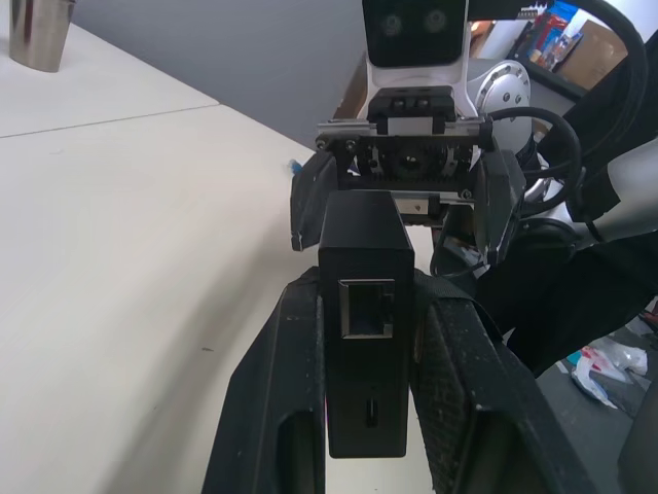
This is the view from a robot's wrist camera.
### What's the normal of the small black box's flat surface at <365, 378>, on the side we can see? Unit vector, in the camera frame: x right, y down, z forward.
x=-0.12, y=0.30, z=-0.95

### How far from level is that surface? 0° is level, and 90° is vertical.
84 deg

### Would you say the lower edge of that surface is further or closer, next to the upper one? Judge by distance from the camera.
Further

